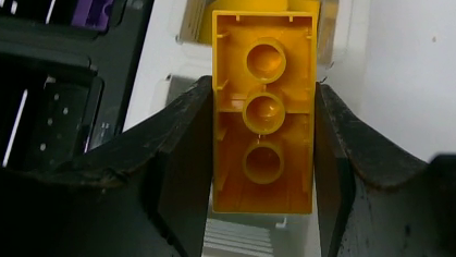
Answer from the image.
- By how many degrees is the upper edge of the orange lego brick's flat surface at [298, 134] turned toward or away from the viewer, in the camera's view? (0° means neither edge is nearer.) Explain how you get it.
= Normal (right, down, forward): x=-0.09, y=0.09, z=-0.99
Result: toward the viewer by 6 deg
